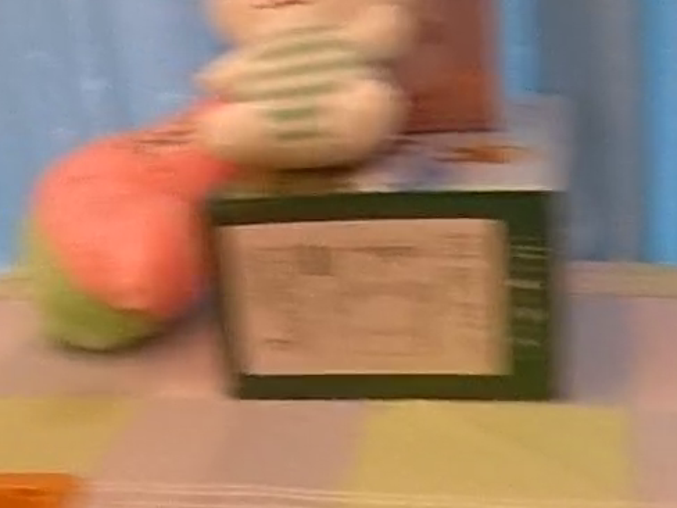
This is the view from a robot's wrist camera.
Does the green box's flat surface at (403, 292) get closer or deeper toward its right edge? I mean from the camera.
closer

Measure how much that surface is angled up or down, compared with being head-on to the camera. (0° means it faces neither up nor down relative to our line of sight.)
20° down

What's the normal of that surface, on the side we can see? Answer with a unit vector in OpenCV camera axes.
x=-0.23, y=0.31, z=-0.92

